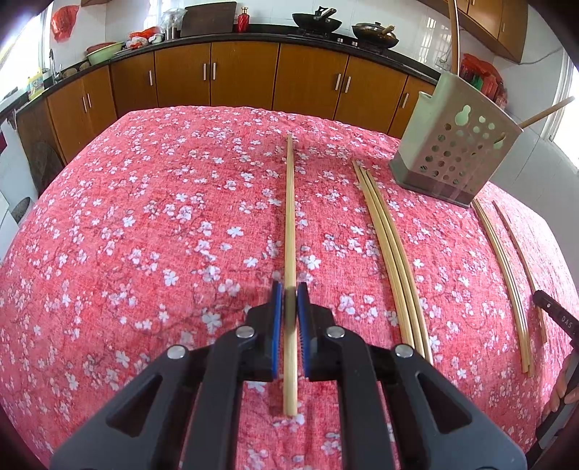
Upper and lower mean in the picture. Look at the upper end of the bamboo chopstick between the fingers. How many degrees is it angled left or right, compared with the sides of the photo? 0°
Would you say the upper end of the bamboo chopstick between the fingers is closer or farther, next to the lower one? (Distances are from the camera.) farther
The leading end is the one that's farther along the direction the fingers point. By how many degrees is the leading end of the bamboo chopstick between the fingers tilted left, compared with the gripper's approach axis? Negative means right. 0
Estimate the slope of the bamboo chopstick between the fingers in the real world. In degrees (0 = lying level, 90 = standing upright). 2°
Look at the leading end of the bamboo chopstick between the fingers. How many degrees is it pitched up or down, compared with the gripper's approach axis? 35° up
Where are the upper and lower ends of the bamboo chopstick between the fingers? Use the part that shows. (289, 135) and (290, 415)
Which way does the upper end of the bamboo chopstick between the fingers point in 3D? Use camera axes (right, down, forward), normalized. (0.00, -0.76, 0.65)
